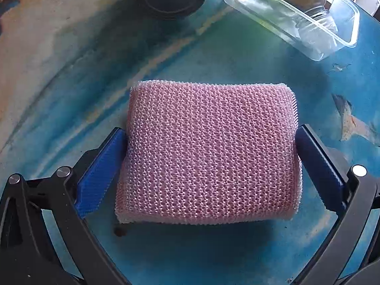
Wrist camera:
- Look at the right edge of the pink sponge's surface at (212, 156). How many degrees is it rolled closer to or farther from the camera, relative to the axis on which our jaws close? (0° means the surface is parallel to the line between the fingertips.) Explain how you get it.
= Normal (right, down, forward): x=0.01, y=-0.24, z=-0.97
Line between the fingertips: x=1.00, y=0.02, z=-0.10
Result: 6 degrees farther
